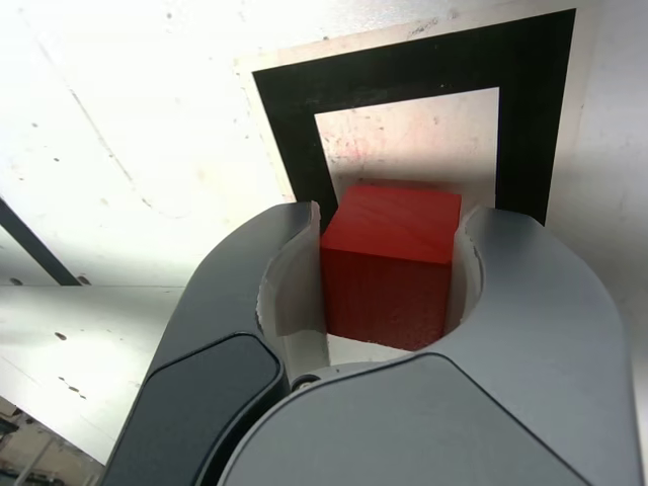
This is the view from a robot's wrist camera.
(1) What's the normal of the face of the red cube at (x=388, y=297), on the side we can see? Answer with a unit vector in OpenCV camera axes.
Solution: [-0.30, 0.49, -0.82]
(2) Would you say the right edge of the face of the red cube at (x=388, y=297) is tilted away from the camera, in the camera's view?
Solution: No.
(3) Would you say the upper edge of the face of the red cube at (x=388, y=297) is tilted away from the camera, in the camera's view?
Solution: No.
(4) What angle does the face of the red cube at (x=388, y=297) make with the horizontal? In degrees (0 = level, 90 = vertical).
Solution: 13 degrees.
